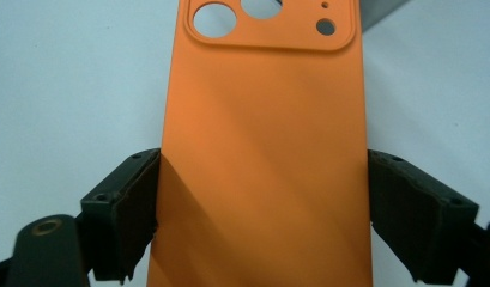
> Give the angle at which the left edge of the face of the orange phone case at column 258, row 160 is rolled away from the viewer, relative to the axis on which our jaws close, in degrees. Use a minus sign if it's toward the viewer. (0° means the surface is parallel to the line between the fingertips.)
1
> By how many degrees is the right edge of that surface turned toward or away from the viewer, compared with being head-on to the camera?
Away by 4°
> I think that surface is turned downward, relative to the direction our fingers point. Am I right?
No
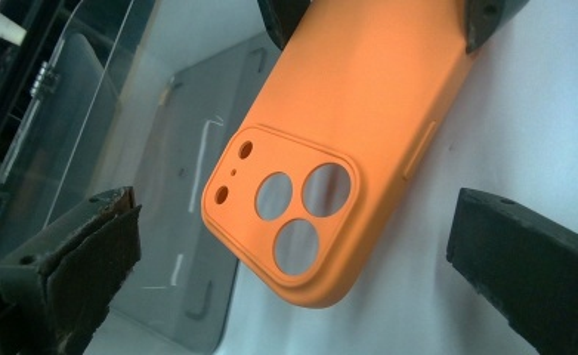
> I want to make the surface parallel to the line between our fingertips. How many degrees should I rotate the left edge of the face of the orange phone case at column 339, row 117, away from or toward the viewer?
Turn it toward the viewer by 37°
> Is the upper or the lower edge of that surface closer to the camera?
Lower
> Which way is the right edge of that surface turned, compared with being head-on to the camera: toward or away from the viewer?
Toward
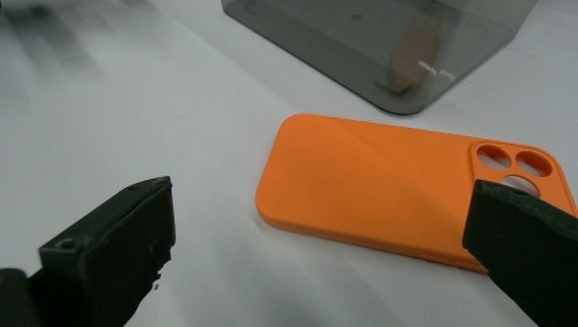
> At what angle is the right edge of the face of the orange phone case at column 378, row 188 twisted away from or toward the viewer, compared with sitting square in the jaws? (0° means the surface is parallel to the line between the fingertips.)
Toward by 3°
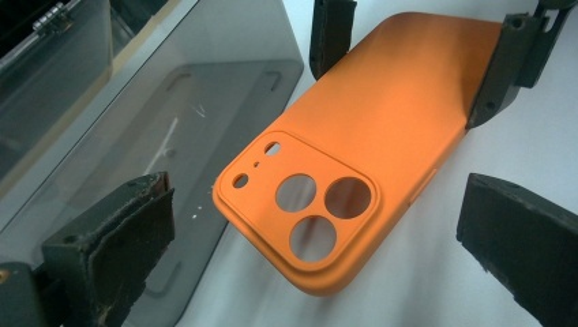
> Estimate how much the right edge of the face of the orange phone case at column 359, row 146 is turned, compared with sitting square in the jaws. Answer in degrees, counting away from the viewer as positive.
-16
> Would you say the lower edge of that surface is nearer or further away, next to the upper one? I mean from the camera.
Nearer
